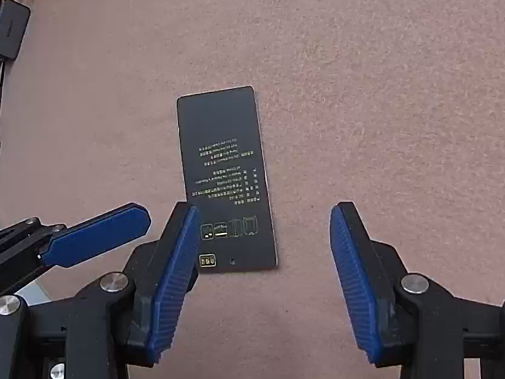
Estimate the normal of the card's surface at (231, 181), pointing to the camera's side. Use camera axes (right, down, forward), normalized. [-0.49, -0.06, -0.87]
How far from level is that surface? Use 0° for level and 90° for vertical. 1 degree
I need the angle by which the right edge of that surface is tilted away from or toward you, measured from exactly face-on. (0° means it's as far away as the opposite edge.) 33 degrees toward
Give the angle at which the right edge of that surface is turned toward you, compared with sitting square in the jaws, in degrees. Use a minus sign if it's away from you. 28
